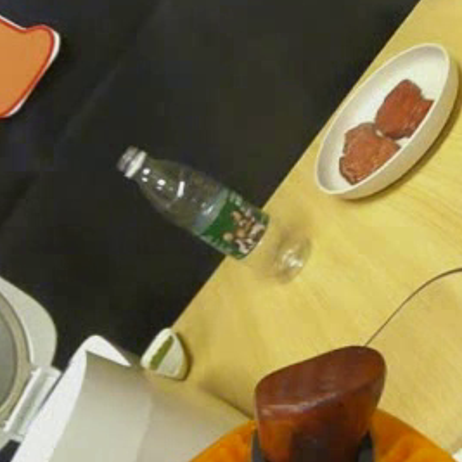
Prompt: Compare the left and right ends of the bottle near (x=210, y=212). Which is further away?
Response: The right end

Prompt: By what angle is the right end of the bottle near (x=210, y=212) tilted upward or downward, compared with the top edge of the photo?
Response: Downward by 33°

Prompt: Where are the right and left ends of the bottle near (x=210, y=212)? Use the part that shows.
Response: (x=299, y=267) and (x=122, y=154)

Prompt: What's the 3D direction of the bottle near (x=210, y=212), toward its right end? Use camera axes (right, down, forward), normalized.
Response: [0.79, 0.56, 0.23]

